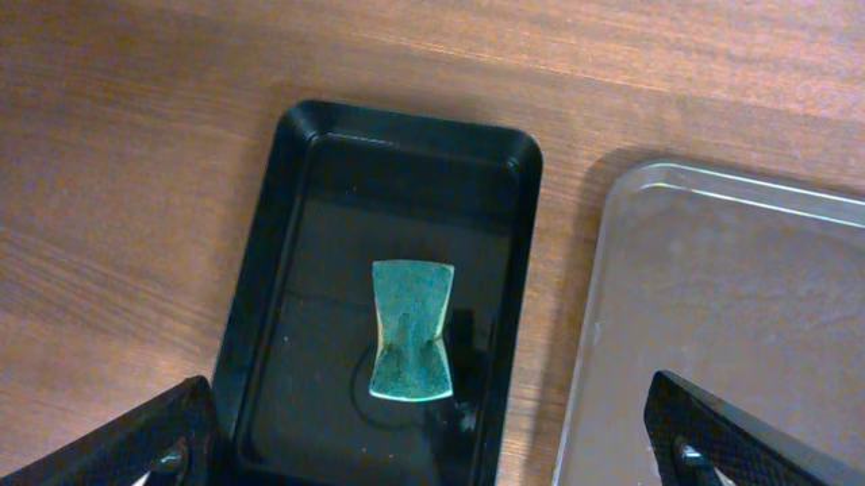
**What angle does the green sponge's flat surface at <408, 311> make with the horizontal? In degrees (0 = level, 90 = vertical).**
5°

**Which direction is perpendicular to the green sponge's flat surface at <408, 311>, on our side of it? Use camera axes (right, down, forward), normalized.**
x=0.02, y=-0.13, z=-0.99

